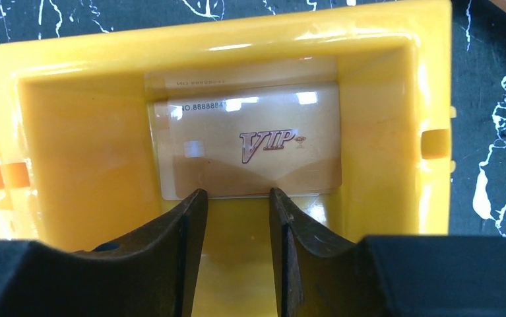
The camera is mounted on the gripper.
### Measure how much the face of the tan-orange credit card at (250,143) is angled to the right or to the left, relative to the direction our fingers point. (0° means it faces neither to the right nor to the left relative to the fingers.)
7 degrees to the left

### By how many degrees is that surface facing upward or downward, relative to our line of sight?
9 degrees downward

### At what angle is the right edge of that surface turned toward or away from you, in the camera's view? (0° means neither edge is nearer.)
5 degrees toward me

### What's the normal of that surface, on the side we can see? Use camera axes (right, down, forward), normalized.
x=-0.08, y=0.21, z=-0.98

